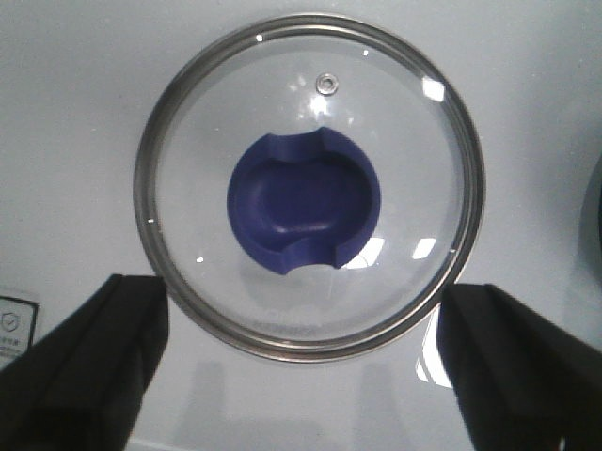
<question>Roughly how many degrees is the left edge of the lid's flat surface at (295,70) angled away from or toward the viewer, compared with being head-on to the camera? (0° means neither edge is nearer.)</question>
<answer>Away from the viewer by 4 deg.</answer>
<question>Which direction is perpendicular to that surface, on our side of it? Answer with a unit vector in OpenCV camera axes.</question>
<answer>(-0.06, 0.14, -0.99)</answer>
